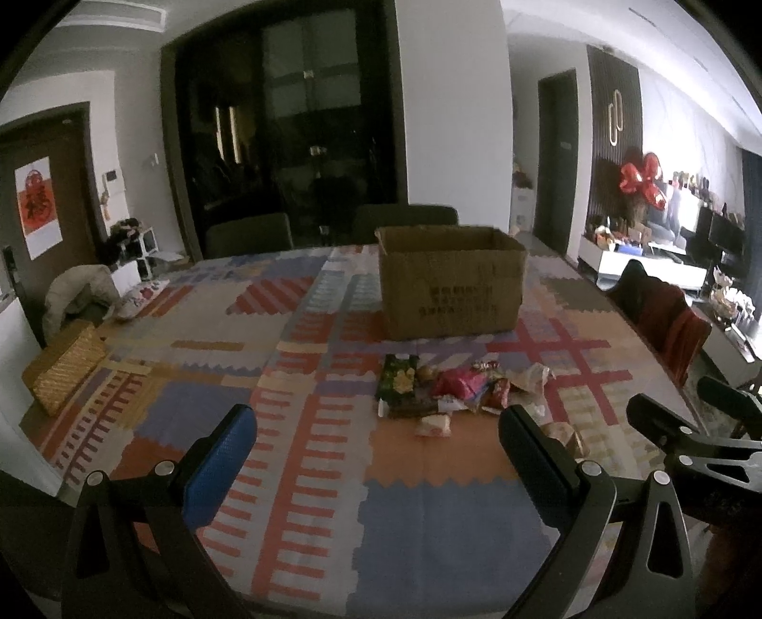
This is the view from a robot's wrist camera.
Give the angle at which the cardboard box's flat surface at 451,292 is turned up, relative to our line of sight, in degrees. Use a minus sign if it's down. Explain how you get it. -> Normal (right, down, forward): x=0.04, y=0.53, z=-0.85
Result: -30
